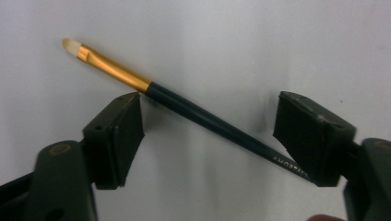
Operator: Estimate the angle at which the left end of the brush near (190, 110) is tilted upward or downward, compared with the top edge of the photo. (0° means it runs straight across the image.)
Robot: Upward by 29 degrees
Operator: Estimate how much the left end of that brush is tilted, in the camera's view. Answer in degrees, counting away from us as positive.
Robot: -8
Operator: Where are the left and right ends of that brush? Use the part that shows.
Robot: (62, 41) and (314, 177)
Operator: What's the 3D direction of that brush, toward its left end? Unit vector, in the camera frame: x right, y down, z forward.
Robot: (-0.87, -0.48, -0.11)
